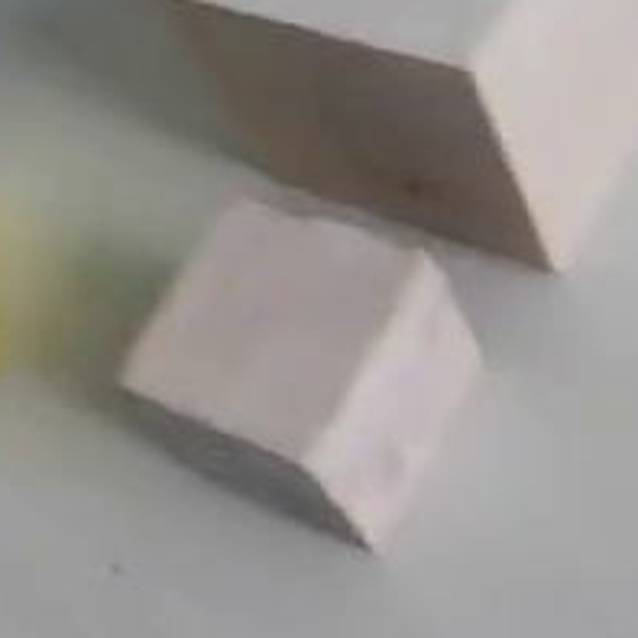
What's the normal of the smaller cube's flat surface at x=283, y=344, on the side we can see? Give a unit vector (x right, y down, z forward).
[-0.30, -0.41, -0.86]
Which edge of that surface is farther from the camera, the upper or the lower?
Upper
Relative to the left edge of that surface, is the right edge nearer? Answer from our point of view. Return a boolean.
True
